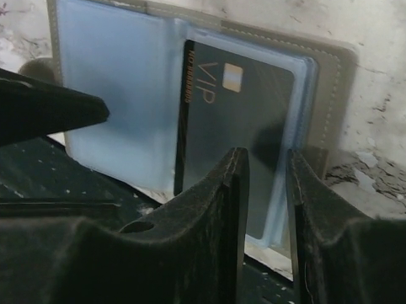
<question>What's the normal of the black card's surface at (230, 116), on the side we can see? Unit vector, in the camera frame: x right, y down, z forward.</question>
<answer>x=-0.58, y=0.39, z=-0.71</answer>
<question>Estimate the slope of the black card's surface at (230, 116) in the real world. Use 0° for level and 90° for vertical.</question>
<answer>1 degree.</answer>
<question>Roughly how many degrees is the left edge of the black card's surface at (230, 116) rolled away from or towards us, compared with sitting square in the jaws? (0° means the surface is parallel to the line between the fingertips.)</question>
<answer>Away by 24 degrees.</answer>
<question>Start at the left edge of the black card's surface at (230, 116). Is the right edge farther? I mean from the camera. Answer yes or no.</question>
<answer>No.</answer>
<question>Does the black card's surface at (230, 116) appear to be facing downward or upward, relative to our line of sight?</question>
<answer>Down.</answer>
